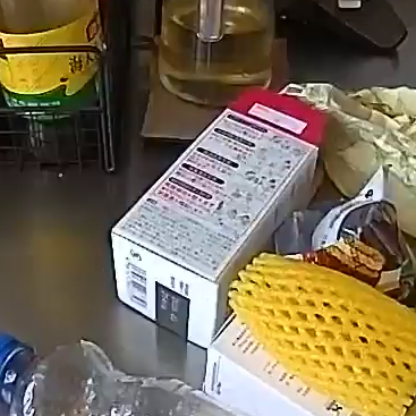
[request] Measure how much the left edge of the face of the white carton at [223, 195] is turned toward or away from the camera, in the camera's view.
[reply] Toward the camera by 5 degrees.
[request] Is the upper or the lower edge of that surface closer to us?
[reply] The lower edge.
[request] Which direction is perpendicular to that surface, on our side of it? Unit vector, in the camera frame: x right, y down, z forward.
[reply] x=0.05, y=-0.67, z=-0.74
